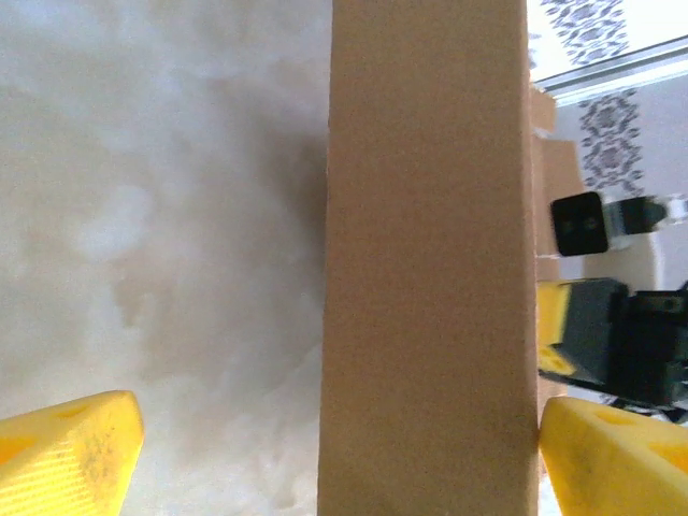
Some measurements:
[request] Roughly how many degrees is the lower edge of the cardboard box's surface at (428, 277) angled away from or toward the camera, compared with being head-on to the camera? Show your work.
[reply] Normal (right, down, forward): x=-0.27, y=-0.07, z=-0.96
Result: toward by 2°
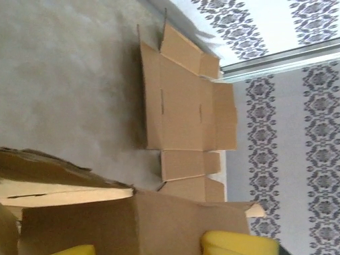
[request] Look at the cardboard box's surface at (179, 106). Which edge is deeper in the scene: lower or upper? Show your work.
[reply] Normal (right, down, forward): x=0.87, y=-0.09, z=-0.49
Result: upper
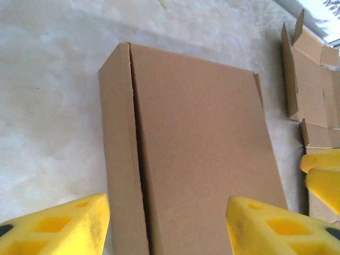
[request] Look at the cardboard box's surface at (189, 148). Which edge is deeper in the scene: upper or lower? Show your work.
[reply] Normal (right, down, forward): x=0.57, y=-0.22, z=-0.79
Result: upper
